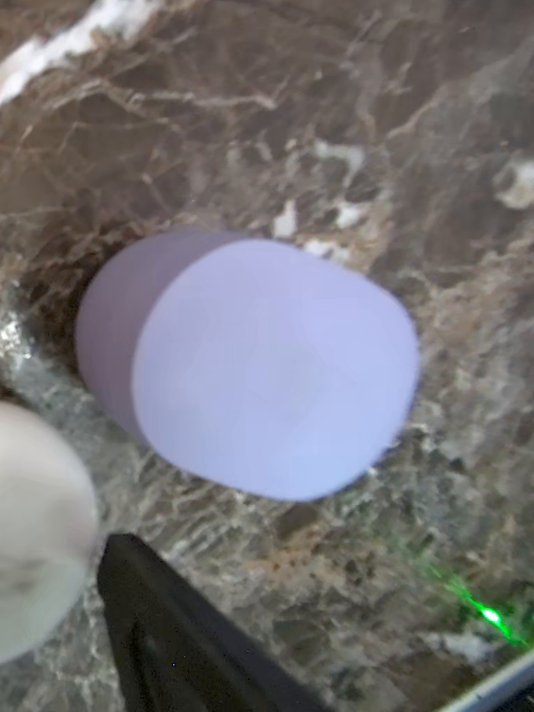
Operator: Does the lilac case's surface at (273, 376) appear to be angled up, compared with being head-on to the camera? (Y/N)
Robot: N
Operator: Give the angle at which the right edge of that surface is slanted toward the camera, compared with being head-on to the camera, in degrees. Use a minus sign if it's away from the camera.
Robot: -47
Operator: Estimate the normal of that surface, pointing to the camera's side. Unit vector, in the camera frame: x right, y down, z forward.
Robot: [0.68, 0.31, -0.66]
